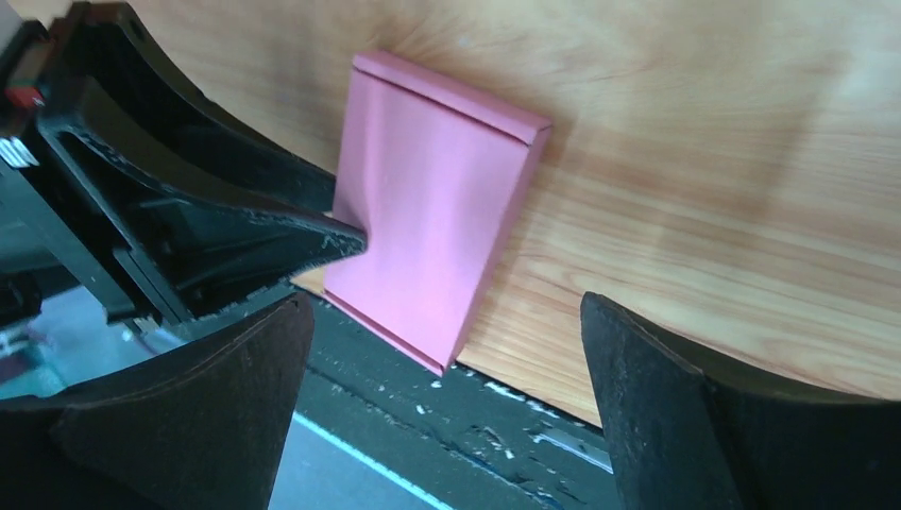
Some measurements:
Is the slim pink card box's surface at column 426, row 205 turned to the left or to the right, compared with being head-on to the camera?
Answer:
to the left
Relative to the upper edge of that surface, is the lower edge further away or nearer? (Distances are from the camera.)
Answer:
further away
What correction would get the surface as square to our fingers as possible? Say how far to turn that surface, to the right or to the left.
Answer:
turn it to the right by 31 degrees
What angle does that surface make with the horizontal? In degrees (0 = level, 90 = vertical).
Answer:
1 degree
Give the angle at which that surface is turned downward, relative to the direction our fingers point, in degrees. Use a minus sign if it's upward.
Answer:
-25
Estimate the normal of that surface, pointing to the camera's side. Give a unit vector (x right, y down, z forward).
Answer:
[-0.48, 0.38, -0.79]
